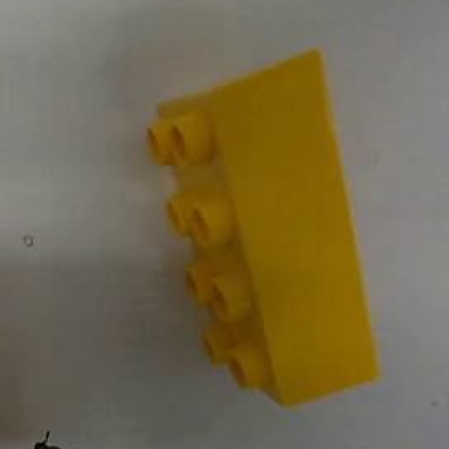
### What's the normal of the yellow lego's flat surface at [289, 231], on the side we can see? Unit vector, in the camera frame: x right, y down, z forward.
(0.34, 0.12, -0.93)

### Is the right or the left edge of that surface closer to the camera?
left

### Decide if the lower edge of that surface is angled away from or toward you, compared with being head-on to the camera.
away

